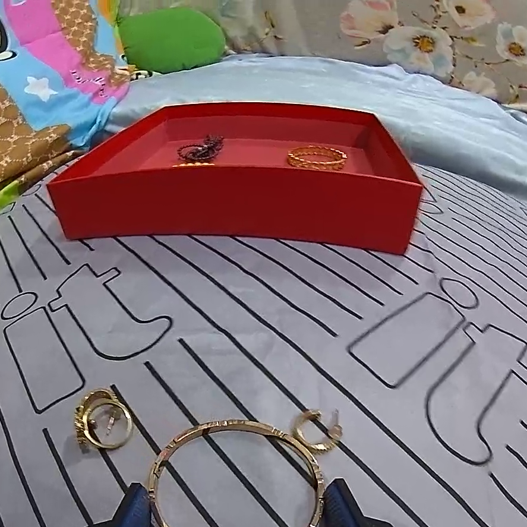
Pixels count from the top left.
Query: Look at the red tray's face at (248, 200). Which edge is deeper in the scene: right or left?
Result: left
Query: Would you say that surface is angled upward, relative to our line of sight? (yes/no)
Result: no
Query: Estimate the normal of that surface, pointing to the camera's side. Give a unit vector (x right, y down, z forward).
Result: [-0.13, 0.60, -0.79]
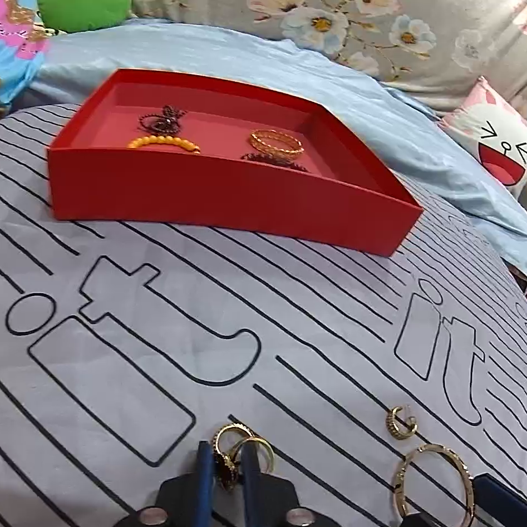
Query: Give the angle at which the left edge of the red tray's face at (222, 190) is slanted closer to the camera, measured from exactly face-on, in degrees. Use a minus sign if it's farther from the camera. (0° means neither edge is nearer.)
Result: 6
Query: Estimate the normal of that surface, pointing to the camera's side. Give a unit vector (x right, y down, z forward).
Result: [0.16, 0.71, -0.68]
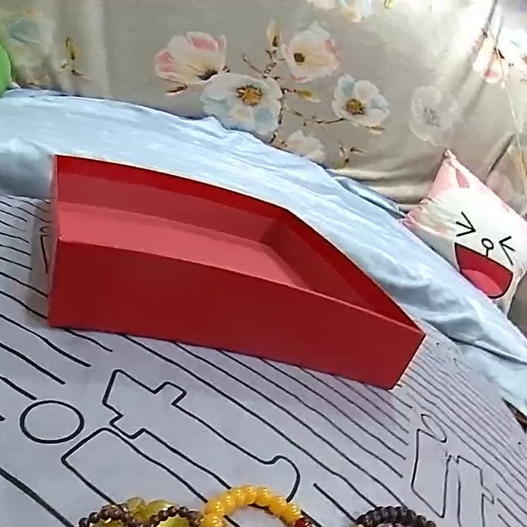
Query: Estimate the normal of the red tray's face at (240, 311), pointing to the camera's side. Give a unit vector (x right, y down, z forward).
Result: [0.34, 0.44, -0.83]
